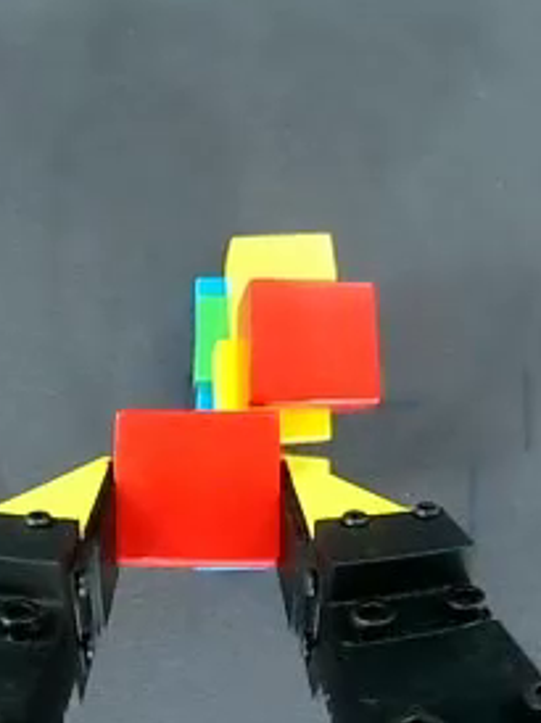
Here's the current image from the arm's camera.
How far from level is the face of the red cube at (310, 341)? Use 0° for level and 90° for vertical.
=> 1 degree
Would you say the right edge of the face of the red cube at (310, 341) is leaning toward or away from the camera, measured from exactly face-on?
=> away from the camera
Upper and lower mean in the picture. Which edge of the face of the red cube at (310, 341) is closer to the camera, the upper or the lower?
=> the lower edge
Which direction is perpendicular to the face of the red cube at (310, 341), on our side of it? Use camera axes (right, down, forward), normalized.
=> x=0.12, y=-0.15, z=-0.98
